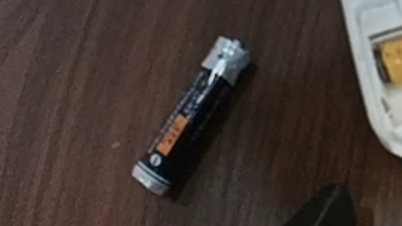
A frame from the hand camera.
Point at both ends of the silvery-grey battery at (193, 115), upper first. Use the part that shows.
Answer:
(239, 42) and (150, 190)
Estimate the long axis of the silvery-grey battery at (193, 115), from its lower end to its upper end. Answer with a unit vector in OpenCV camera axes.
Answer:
[0.54, -0.84, 0.05]
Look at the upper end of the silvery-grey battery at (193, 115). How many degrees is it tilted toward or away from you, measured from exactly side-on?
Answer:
Away by 2 degrees
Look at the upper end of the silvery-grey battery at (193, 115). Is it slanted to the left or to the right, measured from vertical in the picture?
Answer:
Right
